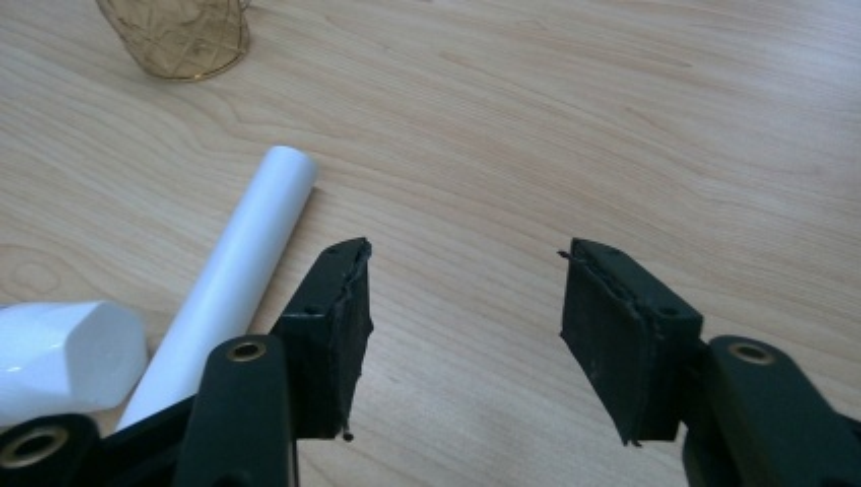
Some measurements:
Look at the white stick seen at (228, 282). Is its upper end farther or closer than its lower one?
farther
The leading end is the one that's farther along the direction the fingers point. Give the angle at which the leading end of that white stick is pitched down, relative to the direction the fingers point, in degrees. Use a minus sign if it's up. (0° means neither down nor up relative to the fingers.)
-41
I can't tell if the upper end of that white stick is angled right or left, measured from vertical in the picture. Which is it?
right
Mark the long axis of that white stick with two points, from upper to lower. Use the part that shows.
(301, 152) and (141, 436)
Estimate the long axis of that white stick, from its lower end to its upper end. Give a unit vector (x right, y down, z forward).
[0.26, -0.82, 0.51]
